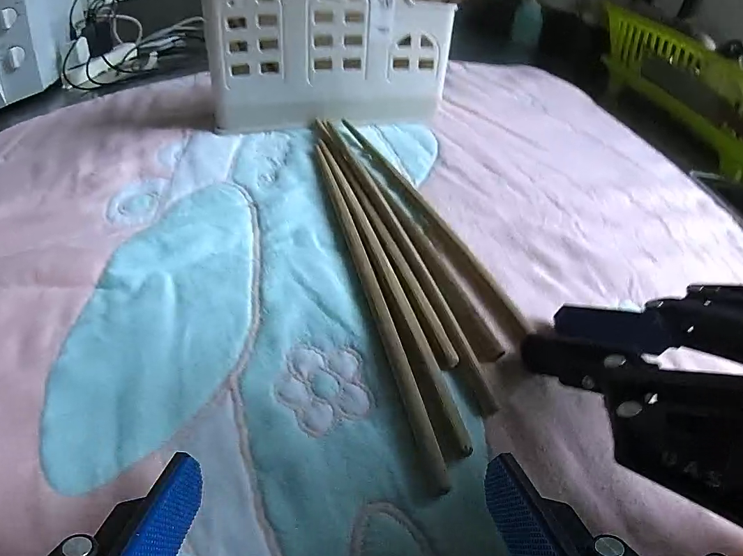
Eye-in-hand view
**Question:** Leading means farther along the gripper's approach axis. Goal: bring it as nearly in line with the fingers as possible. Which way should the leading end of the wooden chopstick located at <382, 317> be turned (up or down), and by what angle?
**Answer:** Turn it 38 degrees down

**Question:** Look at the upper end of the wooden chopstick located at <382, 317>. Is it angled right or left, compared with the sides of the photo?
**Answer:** Left

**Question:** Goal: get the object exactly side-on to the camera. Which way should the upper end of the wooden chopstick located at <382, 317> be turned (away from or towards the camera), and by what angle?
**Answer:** Turn it 46 degrees towards the camera

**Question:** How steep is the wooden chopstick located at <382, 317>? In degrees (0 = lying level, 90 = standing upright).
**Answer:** 1 degree

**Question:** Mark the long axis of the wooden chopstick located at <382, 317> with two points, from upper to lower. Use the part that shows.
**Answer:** <315, 143> and <443, 493>

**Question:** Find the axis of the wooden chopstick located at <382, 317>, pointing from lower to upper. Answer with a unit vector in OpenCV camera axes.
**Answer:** (-0.26, -0.69, 0.67)

